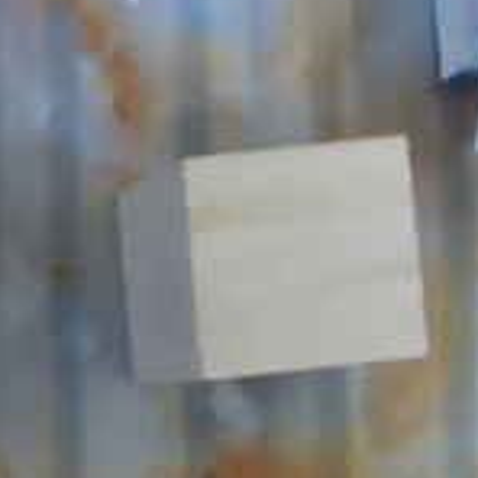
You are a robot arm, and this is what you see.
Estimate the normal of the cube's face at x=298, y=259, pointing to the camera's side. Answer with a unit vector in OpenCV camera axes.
x=0.37, y=-0.12, z=-0.92
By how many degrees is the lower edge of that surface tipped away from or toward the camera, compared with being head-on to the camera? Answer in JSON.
{"direction": "toward", "degrees": 6}
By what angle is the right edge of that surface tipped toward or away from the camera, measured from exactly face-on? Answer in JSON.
{"direction": "away", "degrees": 24}
